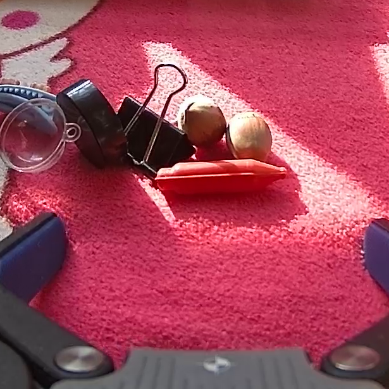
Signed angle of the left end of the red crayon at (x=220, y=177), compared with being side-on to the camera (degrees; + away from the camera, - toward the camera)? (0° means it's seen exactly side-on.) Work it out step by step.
Ends: left (x=154, y=181); right (x=286, y=172)
Axis, right to left (right, down, forward): (-1.00, 0.07, 0.01)
Result: -3

